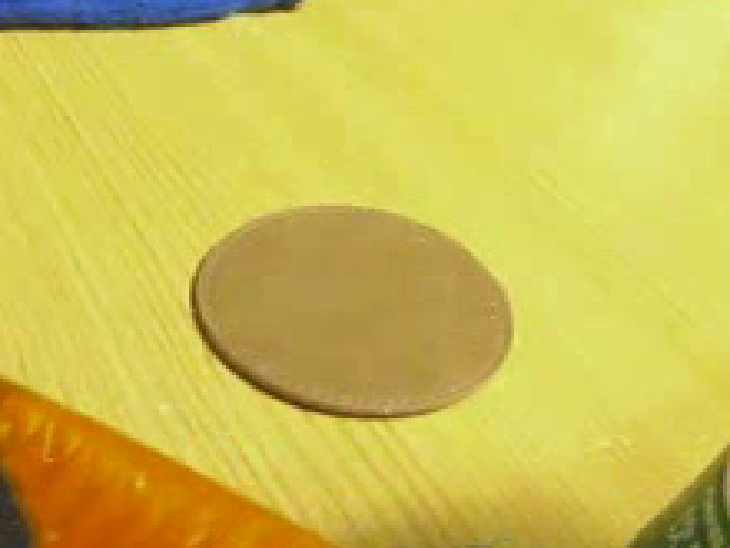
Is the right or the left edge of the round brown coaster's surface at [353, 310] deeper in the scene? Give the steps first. Normal (right, down, forward): [0.27, -0.74, -0.62]
Result: The right edge
